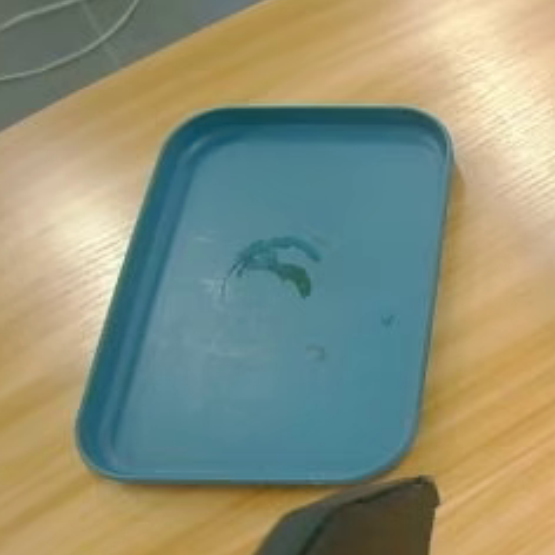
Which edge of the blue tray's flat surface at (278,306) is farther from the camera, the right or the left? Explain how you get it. Normal (right, down, forward): (-0.43, -0.57, -0.70)
Result: The left edge.
